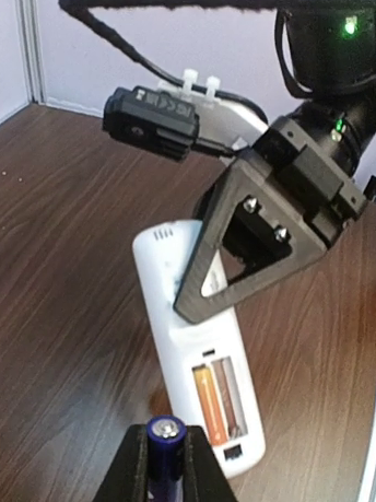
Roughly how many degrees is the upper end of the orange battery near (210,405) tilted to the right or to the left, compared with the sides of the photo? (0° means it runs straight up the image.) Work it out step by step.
Ends: upper (201,365); lower (220,444)
Result: 14 deg left
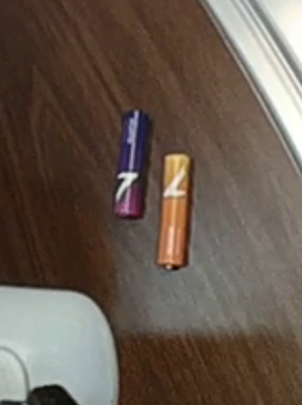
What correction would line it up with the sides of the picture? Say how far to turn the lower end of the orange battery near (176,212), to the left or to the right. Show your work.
Ends: lower (172,269); upper (178,154)
Result: turn it 3 deg right
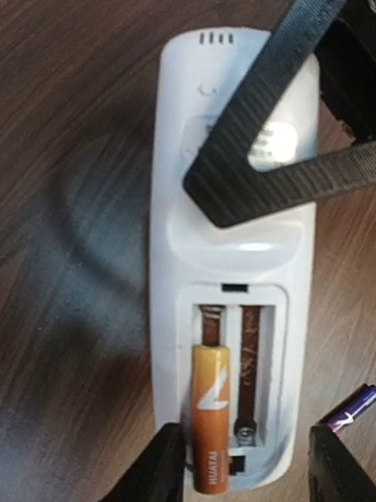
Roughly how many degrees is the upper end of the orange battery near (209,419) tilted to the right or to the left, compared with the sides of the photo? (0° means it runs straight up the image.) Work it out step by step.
Ends: upper (208,346); lower (212,493)
Result: 1 deg left
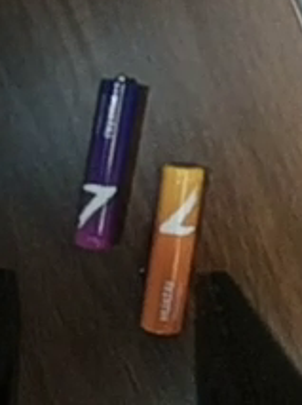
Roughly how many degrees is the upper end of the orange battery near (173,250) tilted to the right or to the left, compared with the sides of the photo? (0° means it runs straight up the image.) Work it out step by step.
Ends: upper (186,164); lower (159,335)
Result: 9 deg right
